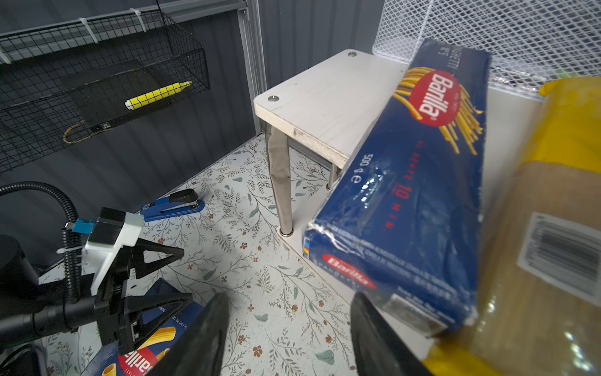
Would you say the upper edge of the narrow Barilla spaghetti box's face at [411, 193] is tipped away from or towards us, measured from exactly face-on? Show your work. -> Normal (right, down, forward): [0.03, -0.60, -0.80]
Result: away from us
